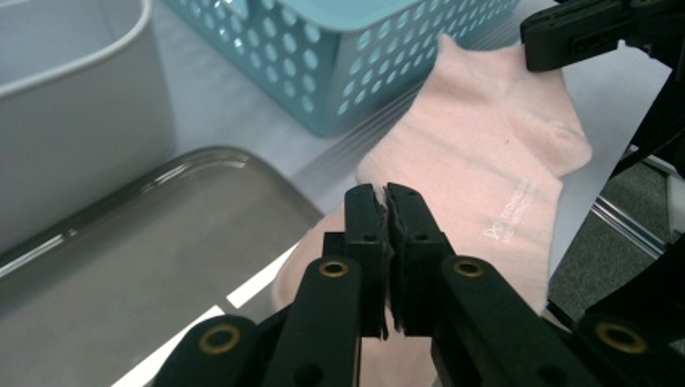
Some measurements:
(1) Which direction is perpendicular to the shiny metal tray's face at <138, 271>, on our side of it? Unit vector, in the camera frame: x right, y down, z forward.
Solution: (0.19, -0.51, -0.84)
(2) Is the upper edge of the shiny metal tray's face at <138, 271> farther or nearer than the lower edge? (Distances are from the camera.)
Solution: Farther
